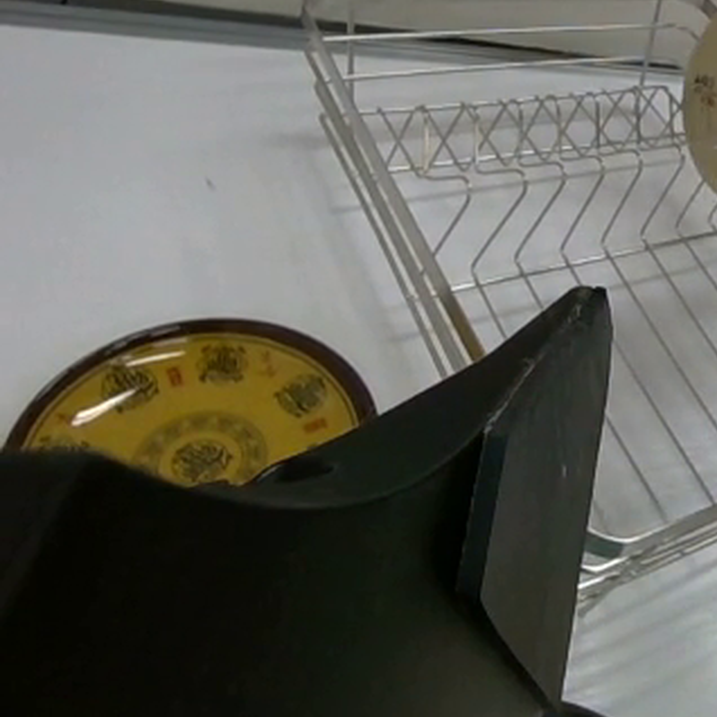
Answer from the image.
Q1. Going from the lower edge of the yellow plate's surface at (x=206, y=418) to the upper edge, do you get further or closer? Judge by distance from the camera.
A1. further

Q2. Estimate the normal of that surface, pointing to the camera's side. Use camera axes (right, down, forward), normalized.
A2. (0.08, -0.57, -0.82)

